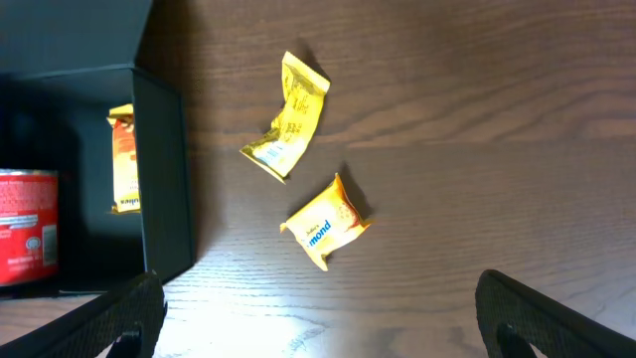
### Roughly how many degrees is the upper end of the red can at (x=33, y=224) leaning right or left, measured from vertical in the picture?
0°

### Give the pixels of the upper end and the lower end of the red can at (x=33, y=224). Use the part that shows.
(x=33, y=170) and (x=33, y=281)

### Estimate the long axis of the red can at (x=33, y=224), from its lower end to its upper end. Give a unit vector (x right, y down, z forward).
[-0.04, -1.00, 0.04]

